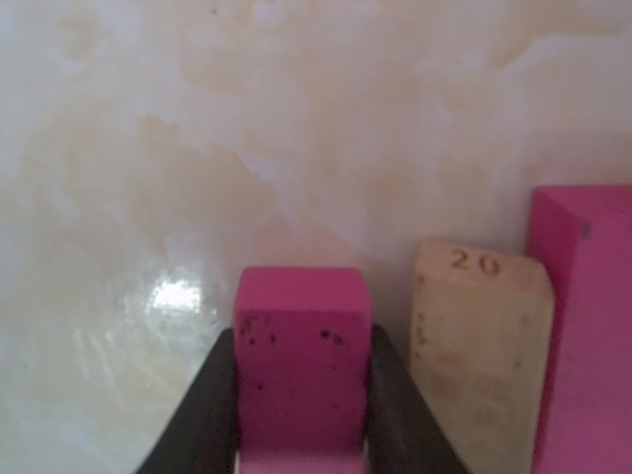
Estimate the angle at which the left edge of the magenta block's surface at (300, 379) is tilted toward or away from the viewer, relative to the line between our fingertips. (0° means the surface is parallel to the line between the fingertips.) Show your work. Normal (right, down, forward): (0.08, 0.35, -0.93)
Line between the fingertips: (1.00, 0.00, 0.05)
Result: 2° toward the viewer.
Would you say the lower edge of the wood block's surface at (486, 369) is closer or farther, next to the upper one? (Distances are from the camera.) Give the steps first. Normal (right, down, forward): (0.04, 0.45, -0.89)
Result: Farther.
